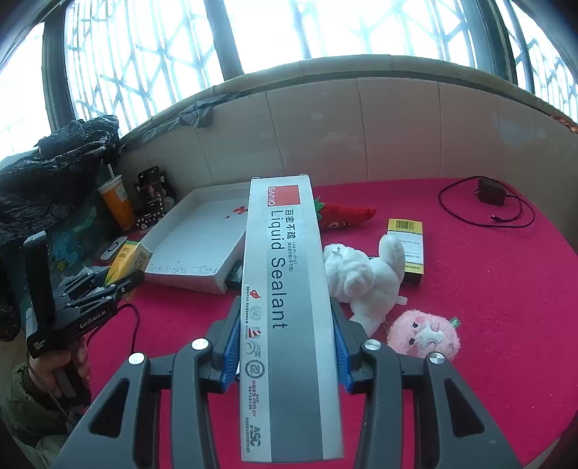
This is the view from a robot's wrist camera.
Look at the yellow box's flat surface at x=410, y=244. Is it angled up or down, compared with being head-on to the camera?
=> Up
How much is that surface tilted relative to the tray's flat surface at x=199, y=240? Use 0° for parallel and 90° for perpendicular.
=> 2°
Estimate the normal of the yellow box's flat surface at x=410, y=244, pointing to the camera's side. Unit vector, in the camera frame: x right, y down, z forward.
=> [-0.20, -0.80, -0.57]
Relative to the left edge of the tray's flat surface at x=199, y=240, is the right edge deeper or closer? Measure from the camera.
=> Closer
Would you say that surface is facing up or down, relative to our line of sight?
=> Up
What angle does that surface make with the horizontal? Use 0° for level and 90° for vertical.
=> 1°
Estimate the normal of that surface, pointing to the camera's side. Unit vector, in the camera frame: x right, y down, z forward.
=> [-0.18, -0.79, -0.58]
